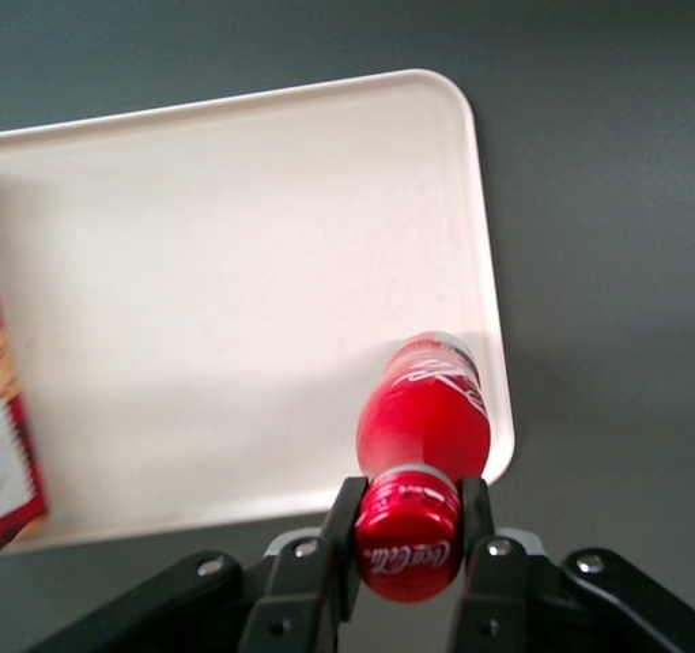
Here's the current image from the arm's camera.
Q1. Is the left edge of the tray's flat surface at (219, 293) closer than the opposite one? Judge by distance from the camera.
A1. no

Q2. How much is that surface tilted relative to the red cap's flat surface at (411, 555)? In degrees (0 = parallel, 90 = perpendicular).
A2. 2°

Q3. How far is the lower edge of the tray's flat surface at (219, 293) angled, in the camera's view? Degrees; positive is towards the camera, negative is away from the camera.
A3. -4

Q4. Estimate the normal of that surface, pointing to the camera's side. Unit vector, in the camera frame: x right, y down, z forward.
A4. [-0.16, 0.12, -0.98]

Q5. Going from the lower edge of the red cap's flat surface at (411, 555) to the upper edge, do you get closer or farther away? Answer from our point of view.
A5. closer

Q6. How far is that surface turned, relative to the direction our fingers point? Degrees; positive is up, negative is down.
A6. -1

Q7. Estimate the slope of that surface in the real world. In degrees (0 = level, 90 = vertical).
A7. 2°

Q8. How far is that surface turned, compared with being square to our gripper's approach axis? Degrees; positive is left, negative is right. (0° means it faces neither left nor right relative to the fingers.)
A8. -3

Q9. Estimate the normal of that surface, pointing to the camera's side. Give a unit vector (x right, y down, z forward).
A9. [-0.13, 0.15, -0.98]

